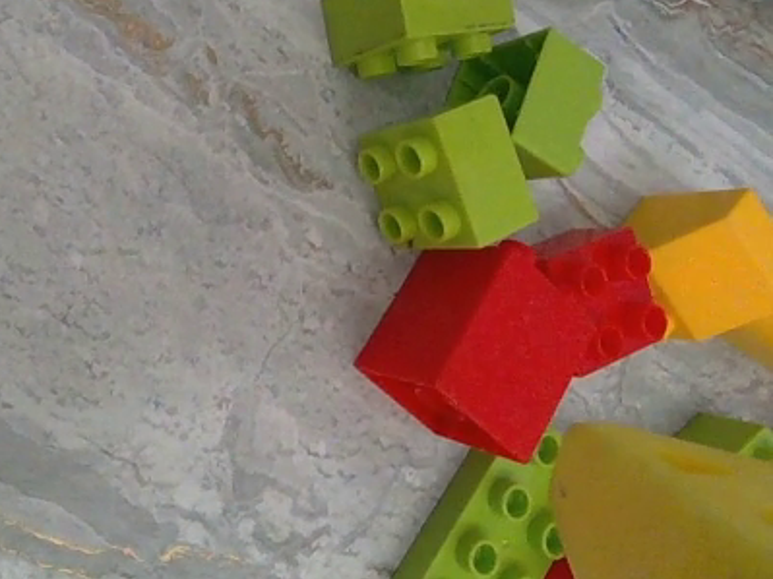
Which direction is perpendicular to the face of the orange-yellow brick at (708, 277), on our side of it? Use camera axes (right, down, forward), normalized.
[-0.06, 0.47, -0.88]
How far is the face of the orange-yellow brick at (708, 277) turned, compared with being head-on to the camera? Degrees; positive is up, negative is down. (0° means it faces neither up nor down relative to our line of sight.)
-28
